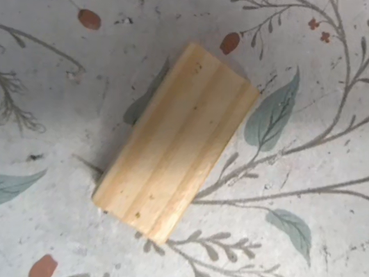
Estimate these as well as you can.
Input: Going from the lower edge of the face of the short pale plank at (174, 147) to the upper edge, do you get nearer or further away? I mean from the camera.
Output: Nearer.
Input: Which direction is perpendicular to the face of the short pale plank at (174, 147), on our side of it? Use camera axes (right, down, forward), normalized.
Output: x=0.07, y=0.23, z=-0.97
